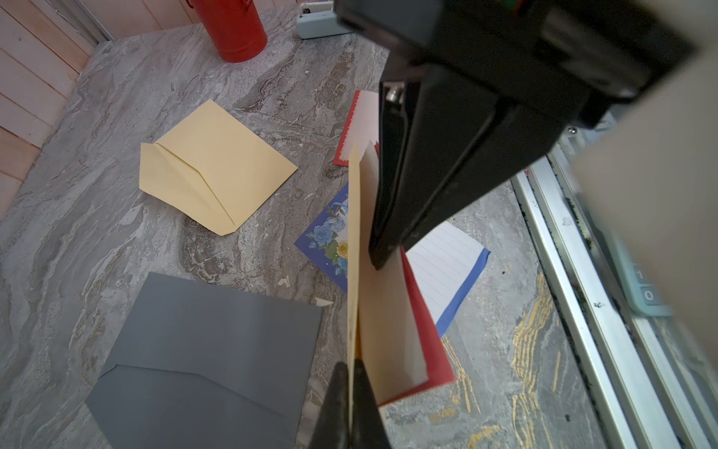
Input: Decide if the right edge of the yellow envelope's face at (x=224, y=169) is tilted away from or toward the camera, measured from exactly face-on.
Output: toward the camera
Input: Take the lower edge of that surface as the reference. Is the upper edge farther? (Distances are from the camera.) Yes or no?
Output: yes
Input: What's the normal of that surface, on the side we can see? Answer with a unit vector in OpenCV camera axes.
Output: (-0.10, -0.42, -0.90)
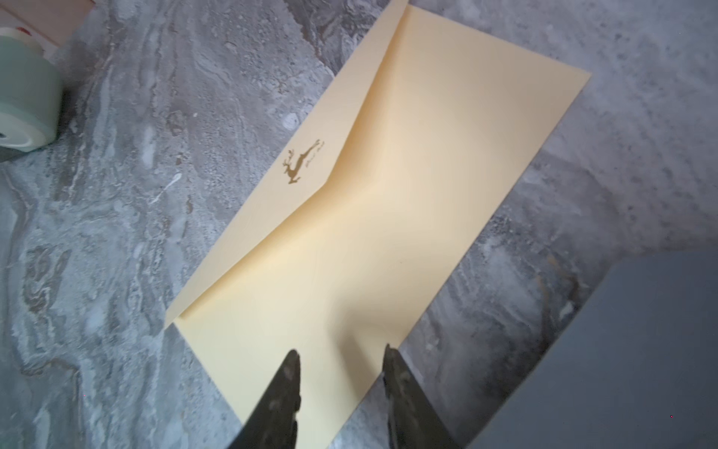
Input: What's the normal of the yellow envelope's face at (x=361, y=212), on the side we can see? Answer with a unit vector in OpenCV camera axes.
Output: (-0.20, -0.21, -0.96)
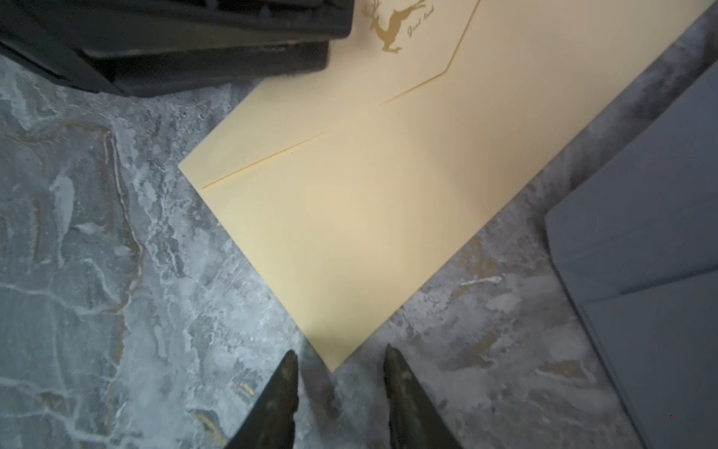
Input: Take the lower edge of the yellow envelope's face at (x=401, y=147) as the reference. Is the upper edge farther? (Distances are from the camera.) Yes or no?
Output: yes
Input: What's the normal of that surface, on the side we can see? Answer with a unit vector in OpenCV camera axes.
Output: (-0.08, -0.08, -0.99)
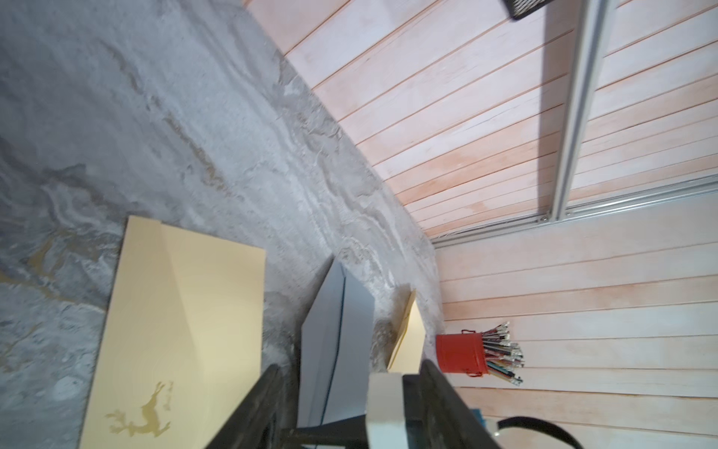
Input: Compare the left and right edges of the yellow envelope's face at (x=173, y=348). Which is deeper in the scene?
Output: the right edge
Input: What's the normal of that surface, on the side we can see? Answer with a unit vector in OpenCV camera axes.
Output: (0.86, -0.25, -0.45)
